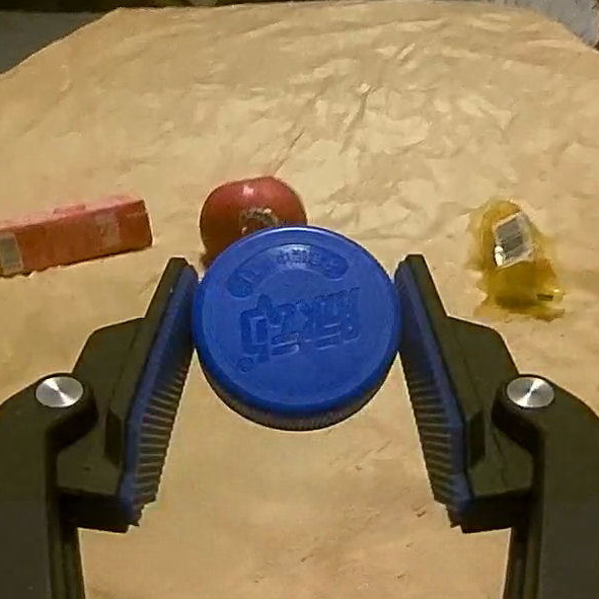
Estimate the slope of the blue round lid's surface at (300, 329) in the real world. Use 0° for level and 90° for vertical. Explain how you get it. Normal (right, down, forward): [-0.02, -0.35, -0.94]
Up: [-0.03, -0.79, -0.61]
Result: 32 deg
